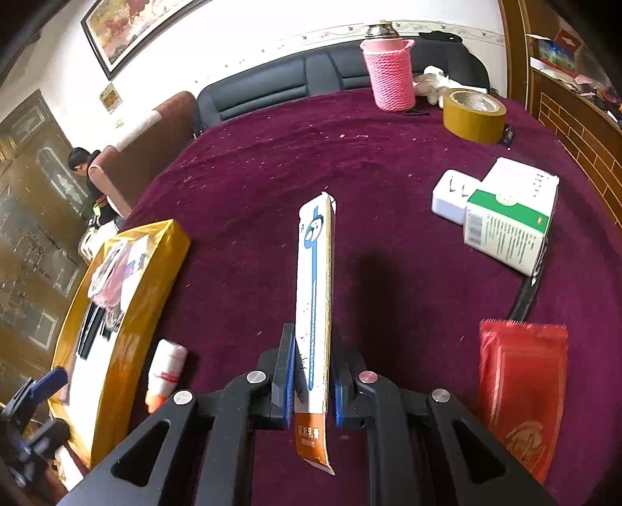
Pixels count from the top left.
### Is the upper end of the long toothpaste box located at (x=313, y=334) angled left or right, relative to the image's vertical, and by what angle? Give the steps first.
Ends: upper (x=318, y=192); lower (x=306, y=474)
Result: Right by 2°

